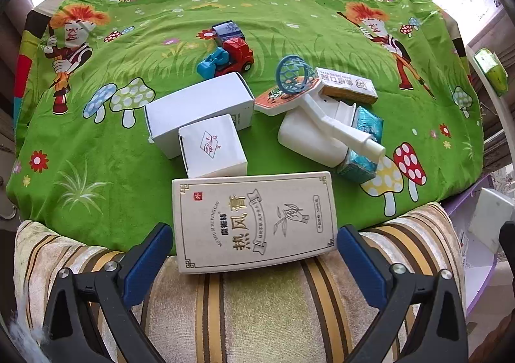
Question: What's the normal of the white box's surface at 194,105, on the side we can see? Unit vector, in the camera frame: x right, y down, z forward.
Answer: x=0.10, y=-0.26, z=-0.96

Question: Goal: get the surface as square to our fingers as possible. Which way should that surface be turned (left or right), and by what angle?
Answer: turn it 5° left

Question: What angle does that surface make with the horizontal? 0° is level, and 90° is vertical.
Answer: 1°

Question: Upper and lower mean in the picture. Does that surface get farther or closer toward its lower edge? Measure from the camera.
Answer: closer

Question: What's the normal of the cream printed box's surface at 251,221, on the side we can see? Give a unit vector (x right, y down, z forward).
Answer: x=0.17, y=-0.21, z=-0.96

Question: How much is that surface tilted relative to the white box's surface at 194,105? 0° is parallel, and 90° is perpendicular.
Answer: 5°

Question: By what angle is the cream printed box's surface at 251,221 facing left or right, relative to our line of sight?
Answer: 8° right

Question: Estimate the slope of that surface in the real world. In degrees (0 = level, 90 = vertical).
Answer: 5°

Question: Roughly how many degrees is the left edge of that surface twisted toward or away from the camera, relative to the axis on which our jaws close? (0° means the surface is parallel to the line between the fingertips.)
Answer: 8° toward the camera

